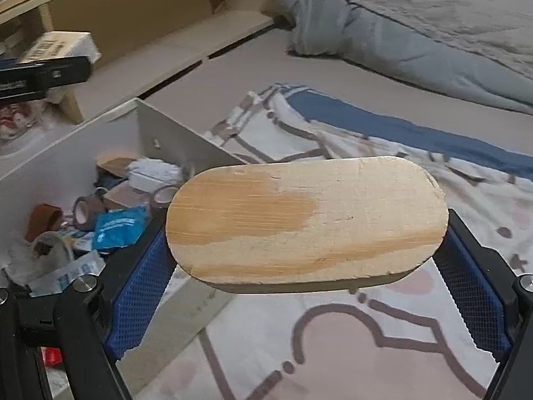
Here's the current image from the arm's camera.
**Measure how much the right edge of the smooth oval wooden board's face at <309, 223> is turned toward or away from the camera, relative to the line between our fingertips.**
Toward by 2 deg

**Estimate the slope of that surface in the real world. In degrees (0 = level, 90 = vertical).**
26 deg

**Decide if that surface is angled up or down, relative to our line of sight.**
Up

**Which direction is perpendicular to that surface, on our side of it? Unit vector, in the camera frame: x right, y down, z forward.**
(-0.13, -0.33, -0.94)

